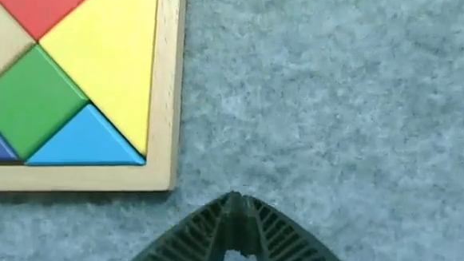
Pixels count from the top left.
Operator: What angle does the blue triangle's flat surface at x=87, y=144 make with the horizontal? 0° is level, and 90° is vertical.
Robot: 1 degree.
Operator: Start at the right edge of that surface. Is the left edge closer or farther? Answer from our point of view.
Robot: Farther.
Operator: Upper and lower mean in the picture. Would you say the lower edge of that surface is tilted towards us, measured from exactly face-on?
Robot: Yes.
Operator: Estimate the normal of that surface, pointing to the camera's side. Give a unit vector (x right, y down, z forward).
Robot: x=-0.18, y=-0.19, z=-0.97
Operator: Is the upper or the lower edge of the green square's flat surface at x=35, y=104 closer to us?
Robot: Lower.
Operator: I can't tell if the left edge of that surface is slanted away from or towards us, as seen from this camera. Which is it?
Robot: Away.
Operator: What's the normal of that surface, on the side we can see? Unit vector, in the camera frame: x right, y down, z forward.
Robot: x=-0.16, y=-0.19, z=-0.97
